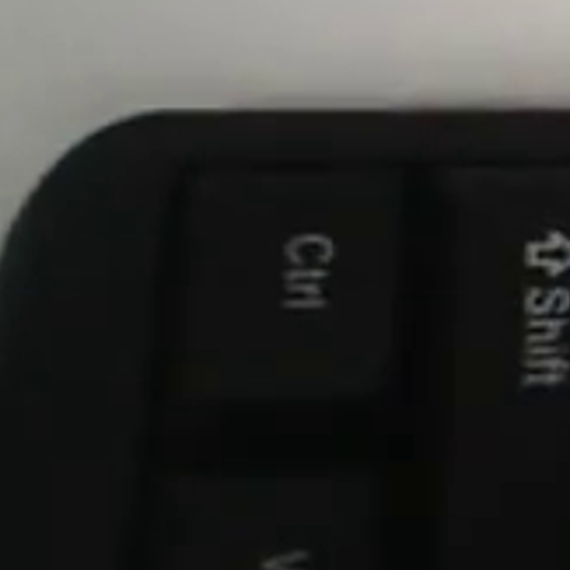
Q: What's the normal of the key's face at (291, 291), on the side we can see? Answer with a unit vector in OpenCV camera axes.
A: x=-0.27, y=-0.40, z=-0.87
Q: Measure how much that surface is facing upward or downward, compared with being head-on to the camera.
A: up by 25°
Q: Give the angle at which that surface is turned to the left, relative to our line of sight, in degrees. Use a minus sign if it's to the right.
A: 17
